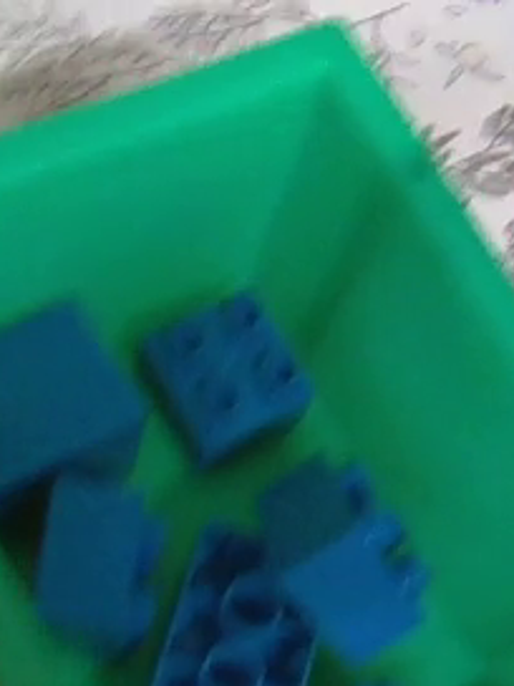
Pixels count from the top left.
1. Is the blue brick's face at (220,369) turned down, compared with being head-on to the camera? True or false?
False
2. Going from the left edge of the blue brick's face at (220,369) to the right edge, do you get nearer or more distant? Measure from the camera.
More distant
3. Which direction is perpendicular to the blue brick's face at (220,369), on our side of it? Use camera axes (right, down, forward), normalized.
(0.17, -0.45, -0.87)
